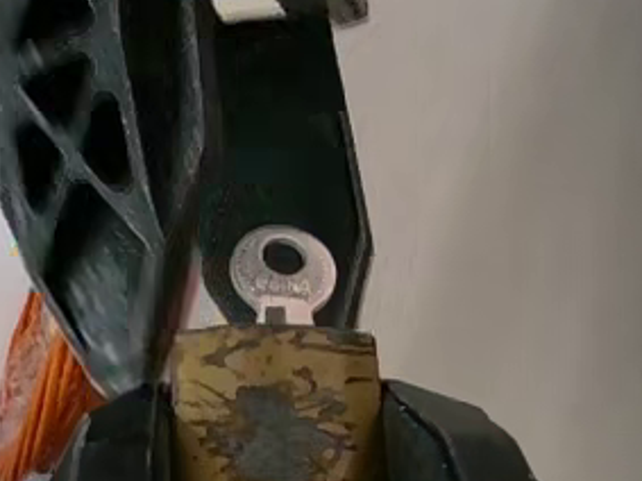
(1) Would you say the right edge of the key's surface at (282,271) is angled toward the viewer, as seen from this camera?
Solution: No.
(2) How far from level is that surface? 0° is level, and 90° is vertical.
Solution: 69°.
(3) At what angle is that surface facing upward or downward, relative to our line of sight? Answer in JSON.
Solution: {"direction": "up", "degrees": 28}
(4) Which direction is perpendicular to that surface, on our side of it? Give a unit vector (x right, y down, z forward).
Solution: x=0.17, y=-0.50, z=-0.85
